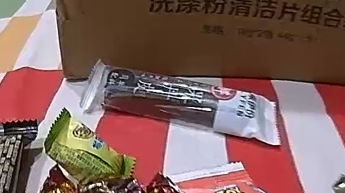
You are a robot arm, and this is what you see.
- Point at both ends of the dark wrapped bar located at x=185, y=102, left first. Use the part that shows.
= x=86, y=84 and x=284, y=126
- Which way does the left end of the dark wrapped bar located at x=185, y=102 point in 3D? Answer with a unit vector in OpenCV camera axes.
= (-0.96, -0.20, 0.17)
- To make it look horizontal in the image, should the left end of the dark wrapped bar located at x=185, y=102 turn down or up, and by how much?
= turn it 12 degrees down
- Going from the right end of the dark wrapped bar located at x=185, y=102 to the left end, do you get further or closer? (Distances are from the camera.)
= further
